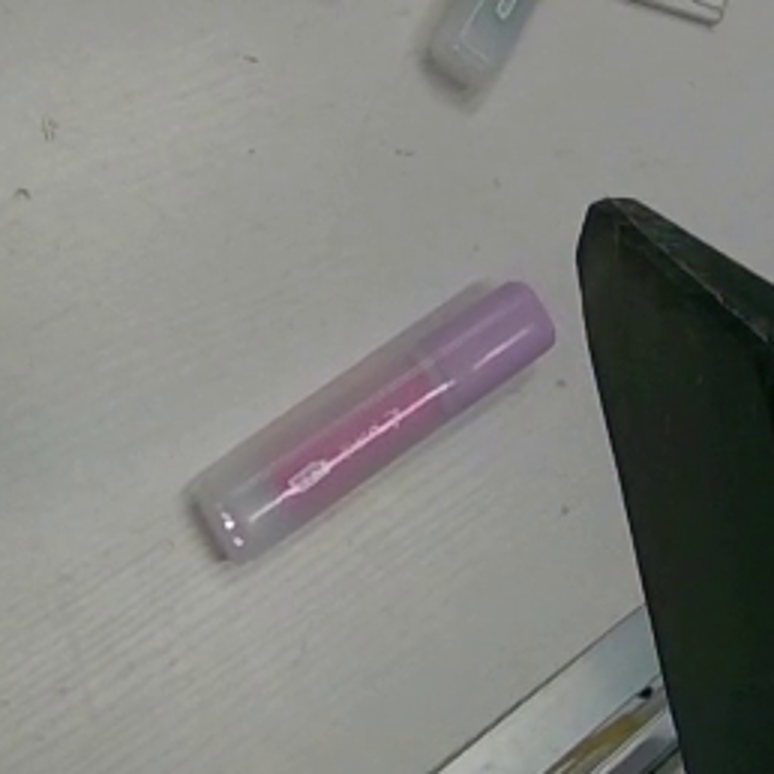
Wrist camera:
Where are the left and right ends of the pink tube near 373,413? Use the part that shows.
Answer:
204,537 and 536,293
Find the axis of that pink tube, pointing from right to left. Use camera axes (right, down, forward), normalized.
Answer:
(-0.75, 0.54, -0.39)
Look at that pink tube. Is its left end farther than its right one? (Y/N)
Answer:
N
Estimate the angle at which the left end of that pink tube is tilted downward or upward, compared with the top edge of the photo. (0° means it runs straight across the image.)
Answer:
36° down
